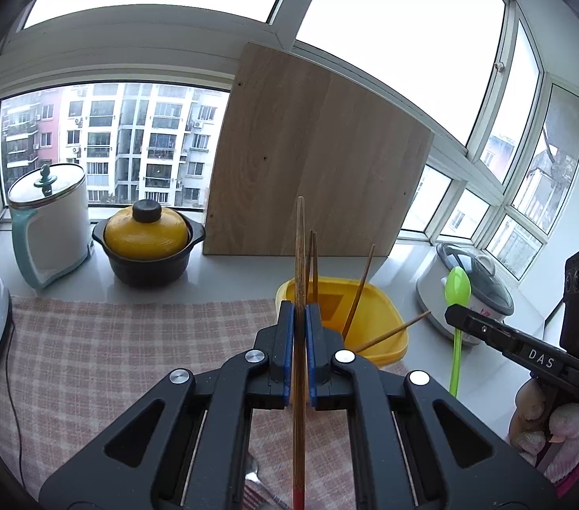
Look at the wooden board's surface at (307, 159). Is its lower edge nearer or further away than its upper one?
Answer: further away
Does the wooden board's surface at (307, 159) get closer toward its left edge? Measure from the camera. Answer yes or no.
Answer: yes
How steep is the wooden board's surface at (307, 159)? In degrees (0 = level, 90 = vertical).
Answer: 83°
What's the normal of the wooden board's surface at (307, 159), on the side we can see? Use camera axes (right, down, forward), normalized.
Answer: (0.40, 0.52, -0.76)
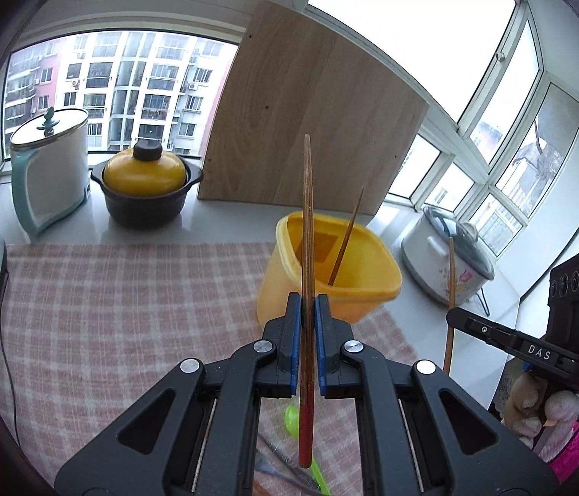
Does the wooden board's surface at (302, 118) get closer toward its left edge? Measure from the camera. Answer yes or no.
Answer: yes
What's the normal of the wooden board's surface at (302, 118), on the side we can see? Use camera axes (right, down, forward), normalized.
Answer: (0.42, 0.63, -0.66)
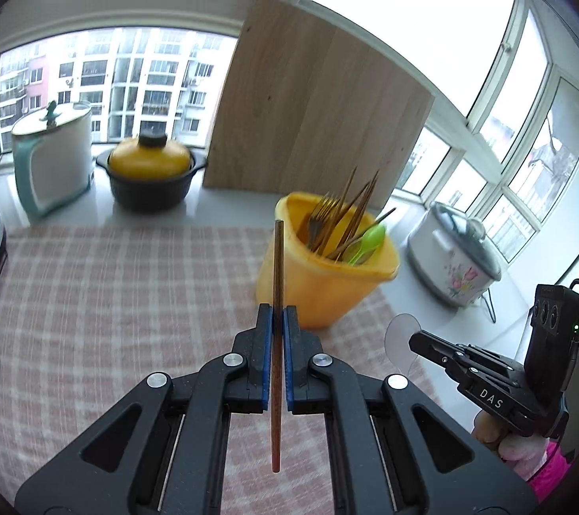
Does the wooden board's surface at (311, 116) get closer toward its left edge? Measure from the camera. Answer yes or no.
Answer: yes
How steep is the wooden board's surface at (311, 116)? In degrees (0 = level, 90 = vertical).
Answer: 83°
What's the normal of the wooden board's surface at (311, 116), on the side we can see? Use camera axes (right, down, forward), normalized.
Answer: (0.38, 0.66, -0.65)
